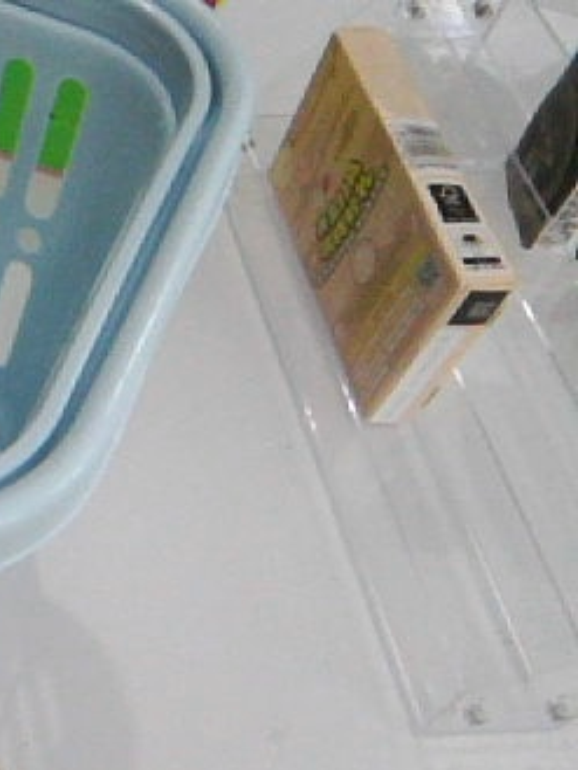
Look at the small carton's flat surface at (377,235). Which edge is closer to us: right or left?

right

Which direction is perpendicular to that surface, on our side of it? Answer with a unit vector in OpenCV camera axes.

(-0.89, 0.00, -0.46)

